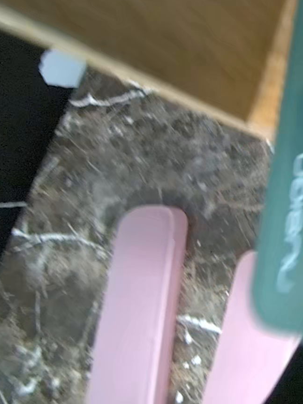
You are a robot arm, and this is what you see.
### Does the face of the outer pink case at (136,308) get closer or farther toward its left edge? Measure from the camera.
farther

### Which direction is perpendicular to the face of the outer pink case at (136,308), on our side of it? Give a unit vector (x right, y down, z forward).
x=-0.79, y=-0.14, z=-0.59

